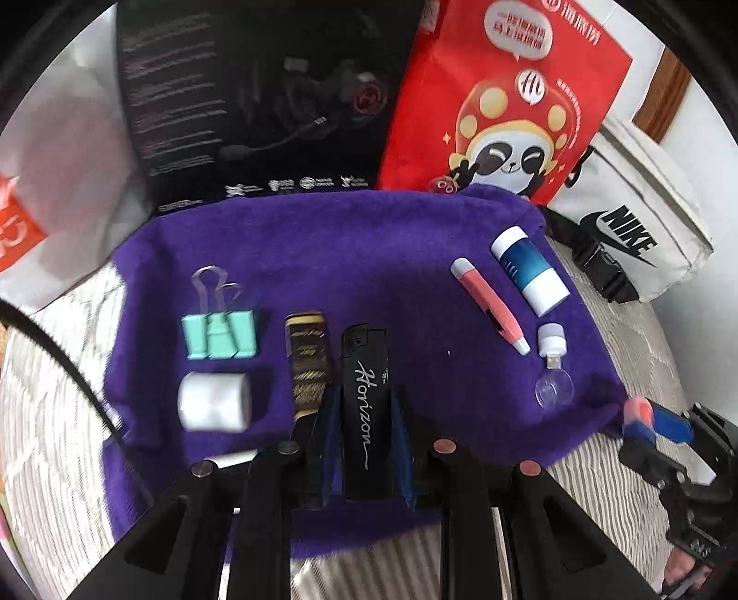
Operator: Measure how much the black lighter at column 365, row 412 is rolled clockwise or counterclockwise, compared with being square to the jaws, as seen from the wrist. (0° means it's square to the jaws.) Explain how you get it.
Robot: Ends: upper column 363, row 324; lower column 368, row 500
Axis, lower to upper (right, down, forward): [-0.03, -0.88, 0.47]
Fingers: [-0.03, -0.19, 0.98]
Result: counterclockwise by 2°
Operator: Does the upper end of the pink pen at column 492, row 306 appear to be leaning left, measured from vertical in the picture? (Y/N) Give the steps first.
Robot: Ends: upper column 455, row 260; lower column 526, row 354
Result: Y
